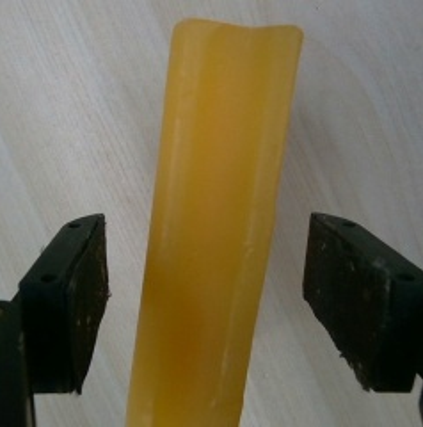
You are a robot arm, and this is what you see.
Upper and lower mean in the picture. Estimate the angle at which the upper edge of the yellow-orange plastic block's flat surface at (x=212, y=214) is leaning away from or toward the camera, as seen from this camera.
Toward by 3°
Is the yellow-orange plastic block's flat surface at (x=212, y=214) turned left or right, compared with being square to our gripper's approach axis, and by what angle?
Left by 8°
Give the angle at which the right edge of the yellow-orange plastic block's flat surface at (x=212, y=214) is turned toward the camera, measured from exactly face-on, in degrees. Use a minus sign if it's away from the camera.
3
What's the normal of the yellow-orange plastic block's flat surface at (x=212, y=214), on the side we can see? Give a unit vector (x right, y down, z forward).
x=-0.05, y=0.04, z=-1.00
